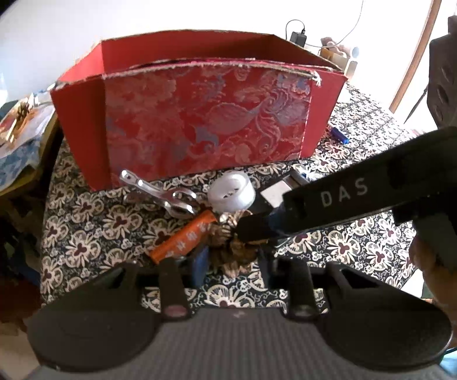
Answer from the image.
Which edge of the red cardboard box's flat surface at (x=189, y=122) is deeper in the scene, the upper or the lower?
the lower edge
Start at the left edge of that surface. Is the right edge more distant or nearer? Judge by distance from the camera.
more distant
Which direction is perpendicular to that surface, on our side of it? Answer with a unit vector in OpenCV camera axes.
x=0.29, y=0.76, z=-0.58
